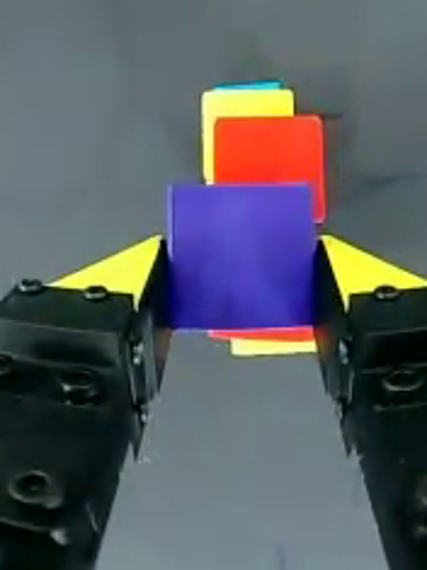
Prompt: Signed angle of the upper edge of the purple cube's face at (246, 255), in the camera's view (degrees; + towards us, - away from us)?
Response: 1

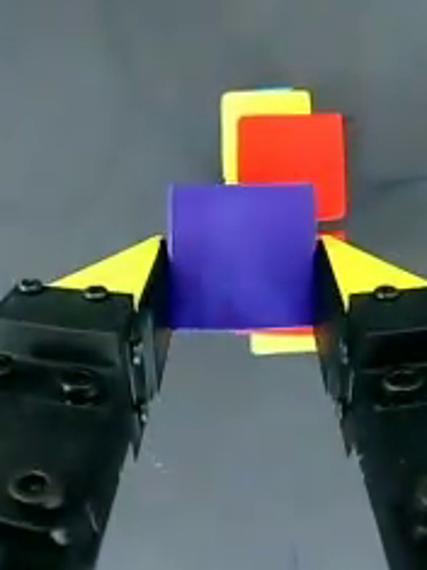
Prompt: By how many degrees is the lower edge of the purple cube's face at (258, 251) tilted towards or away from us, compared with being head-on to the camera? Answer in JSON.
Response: {"direction": "towards", "degrees": 4}

